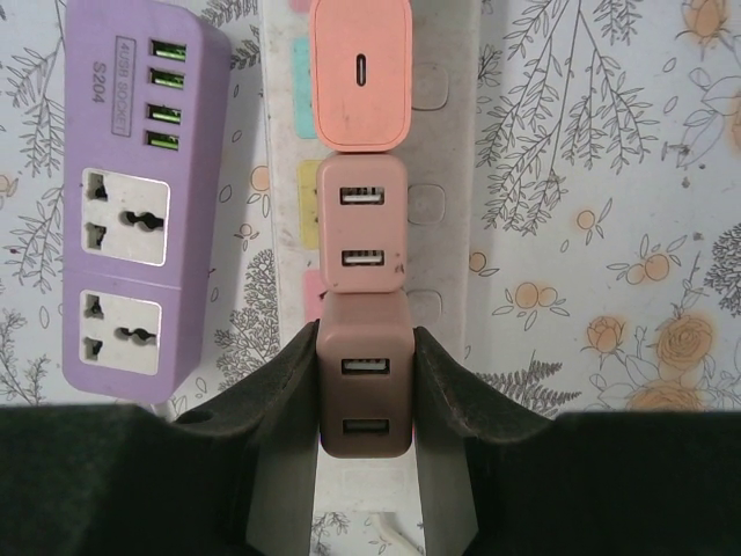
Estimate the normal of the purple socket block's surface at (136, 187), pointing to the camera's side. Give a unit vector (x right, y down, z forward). (-0.01, 0.27, -0.96)
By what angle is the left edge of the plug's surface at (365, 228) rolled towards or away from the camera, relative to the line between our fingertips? 0°
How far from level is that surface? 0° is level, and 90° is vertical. 2°
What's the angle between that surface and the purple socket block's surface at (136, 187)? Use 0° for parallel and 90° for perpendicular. 2°
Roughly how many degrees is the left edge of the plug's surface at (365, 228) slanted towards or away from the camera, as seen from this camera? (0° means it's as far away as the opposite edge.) 1° away
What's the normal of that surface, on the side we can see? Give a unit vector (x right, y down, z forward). (-0.01, 0.24, -0.97)
